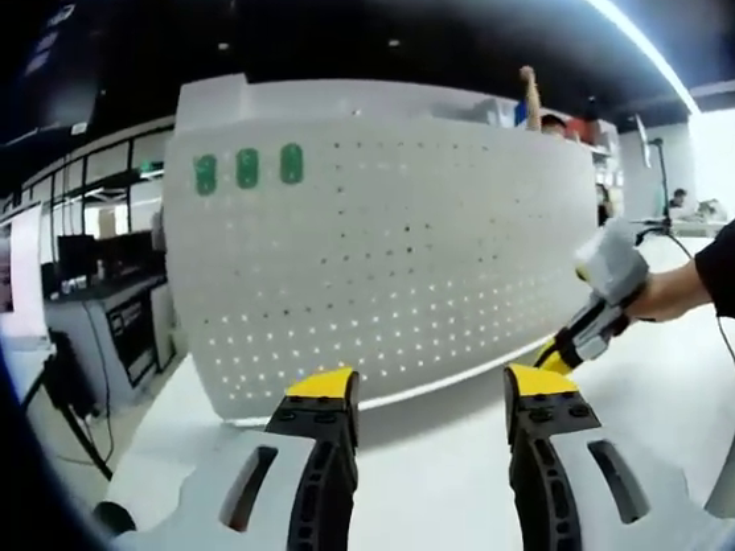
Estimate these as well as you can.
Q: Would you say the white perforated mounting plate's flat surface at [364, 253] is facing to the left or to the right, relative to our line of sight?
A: To the right.
